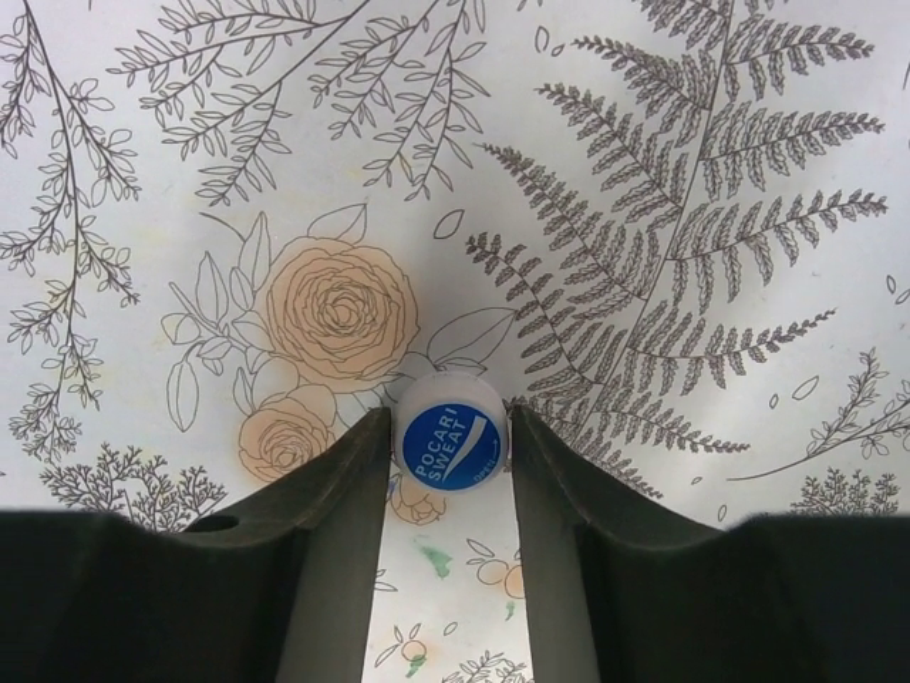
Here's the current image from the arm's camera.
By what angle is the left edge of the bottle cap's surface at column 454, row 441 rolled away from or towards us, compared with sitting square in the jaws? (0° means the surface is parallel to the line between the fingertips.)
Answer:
towards us by 3 degrees
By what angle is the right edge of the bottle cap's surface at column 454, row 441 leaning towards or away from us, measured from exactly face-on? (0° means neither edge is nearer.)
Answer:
away from us by 3 degrees
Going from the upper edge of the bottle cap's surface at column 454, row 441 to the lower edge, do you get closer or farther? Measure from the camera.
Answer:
farther
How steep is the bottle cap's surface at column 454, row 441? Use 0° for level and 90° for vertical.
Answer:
0 degrees
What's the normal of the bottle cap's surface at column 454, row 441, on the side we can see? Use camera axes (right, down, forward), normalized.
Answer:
x=0.04, y=0.30, z=-0.95
